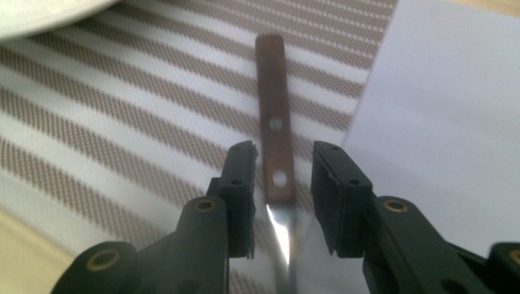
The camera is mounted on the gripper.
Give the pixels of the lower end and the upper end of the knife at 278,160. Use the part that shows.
288,293 and 268,34
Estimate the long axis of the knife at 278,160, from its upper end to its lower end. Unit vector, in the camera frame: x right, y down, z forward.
(0.04, 0.90, -0.43)
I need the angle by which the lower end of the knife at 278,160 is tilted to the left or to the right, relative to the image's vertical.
4° right.
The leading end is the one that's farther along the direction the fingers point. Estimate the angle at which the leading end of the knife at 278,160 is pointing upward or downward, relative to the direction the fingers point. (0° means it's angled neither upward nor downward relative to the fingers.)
47° up.
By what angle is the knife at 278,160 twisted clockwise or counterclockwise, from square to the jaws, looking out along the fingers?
3° CCW.
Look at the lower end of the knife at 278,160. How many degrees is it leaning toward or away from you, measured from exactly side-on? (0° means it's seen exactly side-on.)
28° toward.
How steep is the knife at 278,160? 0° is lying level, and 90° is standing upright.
2°.
